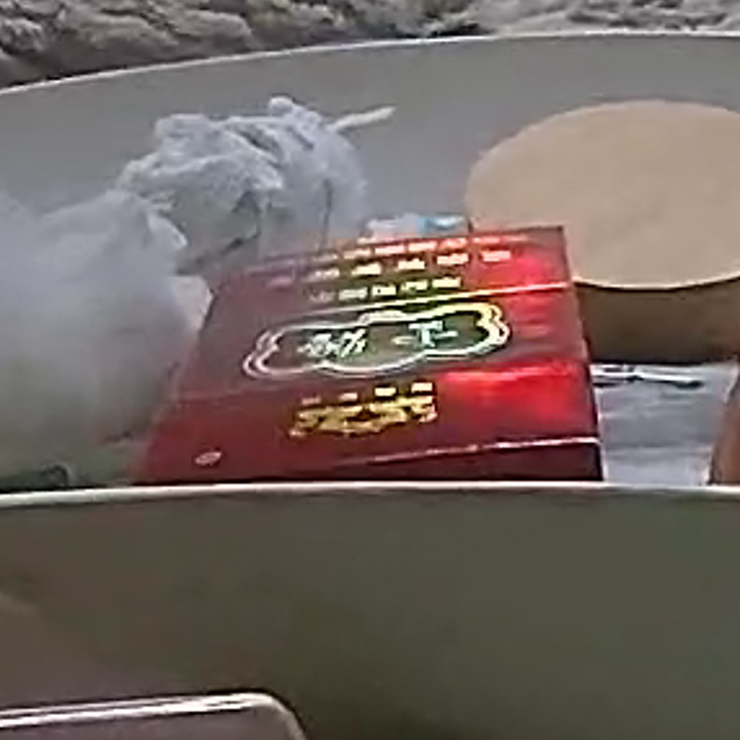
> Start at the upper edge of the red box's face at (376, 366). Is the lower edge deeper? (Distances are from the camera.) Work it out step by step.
Normal (right, down, forward): (-0.14, -0.92, -0.36)
Result: No.
